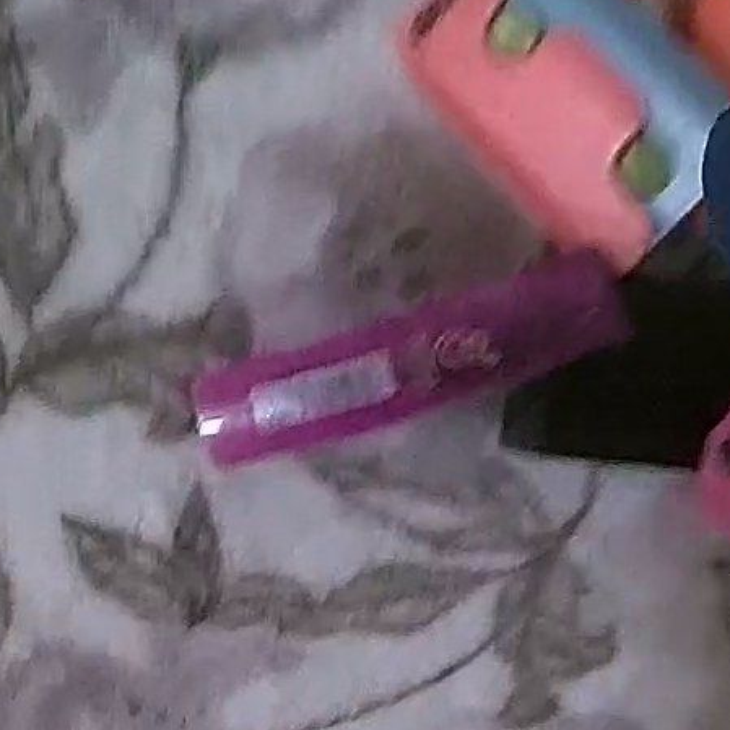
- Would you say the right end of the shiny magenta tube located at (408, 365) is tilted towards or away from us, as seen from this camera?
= towards
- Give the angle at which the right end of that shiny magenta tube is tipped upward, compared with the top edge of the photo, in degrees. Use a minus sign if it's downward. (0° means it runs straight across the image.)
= 19
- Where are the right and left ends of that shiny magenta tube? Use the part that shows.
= (616, 283) and (194, 430)
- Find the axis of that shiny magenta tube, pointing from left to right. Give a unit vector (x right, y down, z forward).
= [0.92, -0.32, -0.21]
